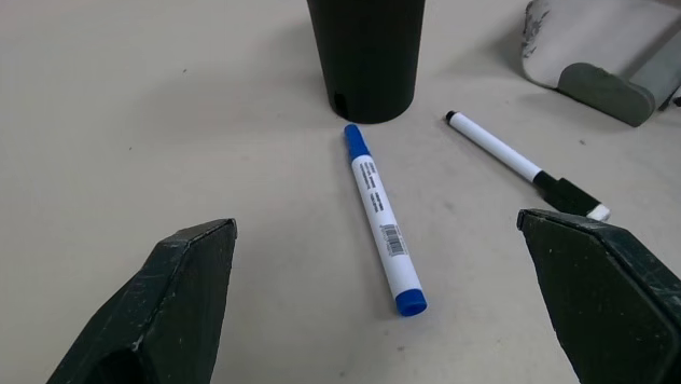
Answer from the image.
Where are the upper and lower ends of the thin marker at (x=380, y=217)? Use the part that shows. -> (x=348, y=125) and (x=415, y=314)
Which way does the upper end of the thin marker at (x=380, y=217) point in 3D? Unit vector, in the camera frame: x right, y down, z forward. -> x=-0.22, y=-0.74, z=0.63
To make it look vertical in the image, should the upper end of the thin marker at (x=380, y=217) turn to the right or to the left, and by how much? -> Turn it 19 degrees to the right
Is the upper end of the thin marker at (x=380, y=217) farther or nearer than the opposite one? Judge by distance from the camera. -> Farther
